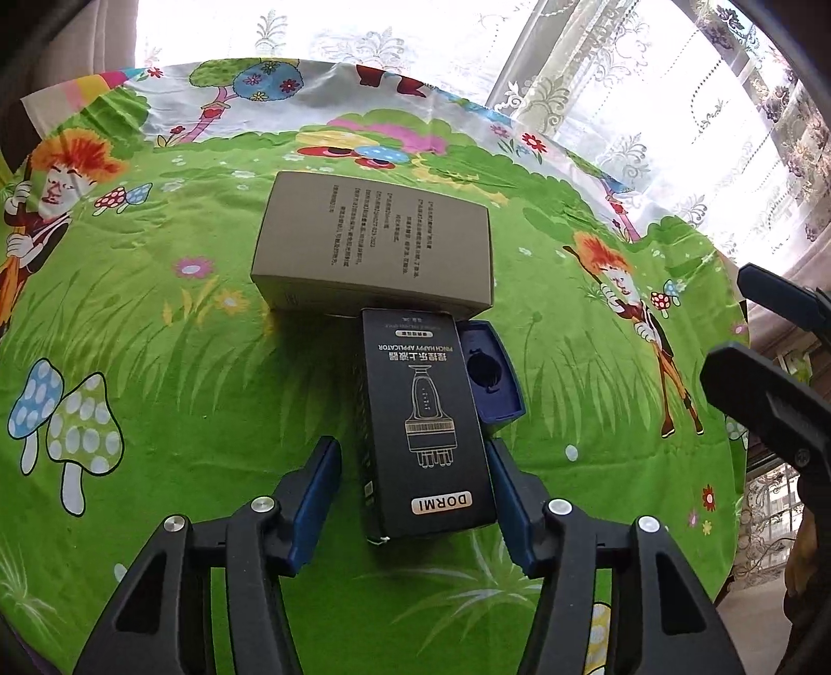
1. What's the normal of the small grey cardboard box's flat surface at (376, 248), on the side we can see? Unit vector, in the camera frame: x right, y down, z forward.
(0.29, -0.15, -0.95)
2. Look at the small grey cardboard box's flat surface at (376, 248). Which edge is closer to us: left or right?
Left.
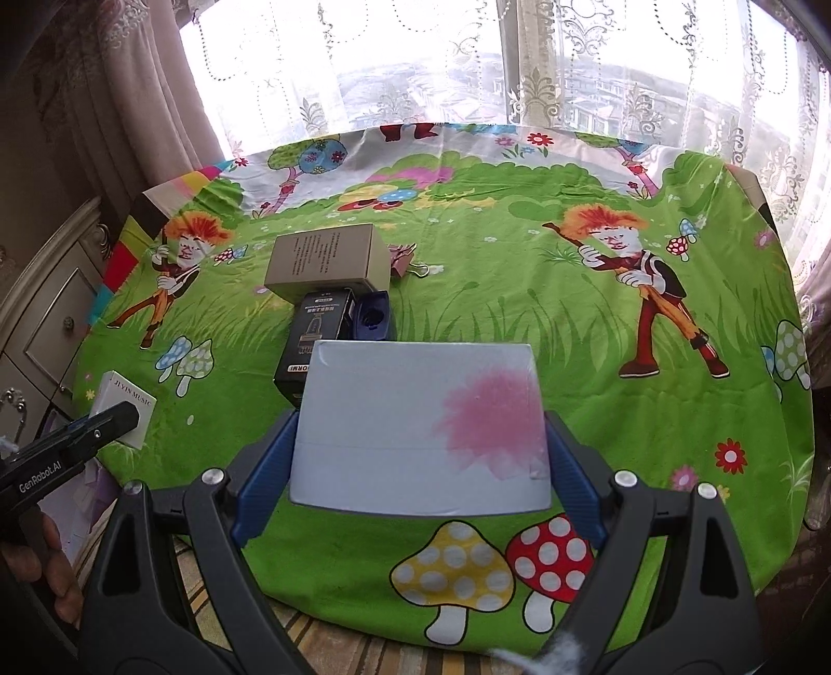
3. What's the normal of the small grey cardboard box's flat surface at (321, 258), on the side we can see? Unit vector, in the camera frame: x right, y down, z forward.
(-0.21, -0.26, -0.94)
